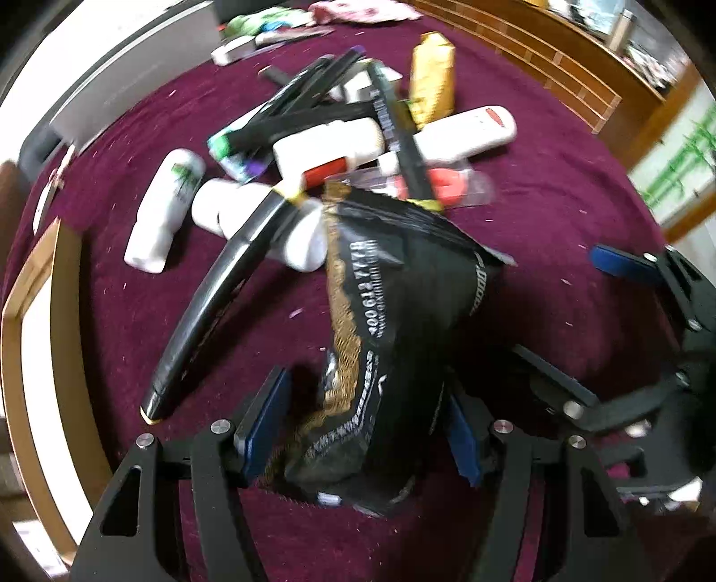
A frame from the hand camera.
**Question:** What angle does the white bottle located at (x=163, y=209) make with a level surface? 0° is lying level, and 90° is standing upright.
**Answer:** 9°

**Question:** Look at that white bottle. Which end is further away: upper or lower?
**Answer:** the upper end

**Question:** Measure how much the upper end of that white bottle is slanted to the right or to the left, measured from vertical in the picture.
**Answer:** to the right by 21°

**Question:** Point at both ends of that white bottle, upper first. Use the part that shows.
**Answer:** (x=189, y=150) and (x=143, y=270)

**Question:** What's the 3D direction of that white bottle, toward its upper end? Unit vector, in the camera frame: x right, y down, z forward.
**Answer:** (0.21, -0.97, 0.14)

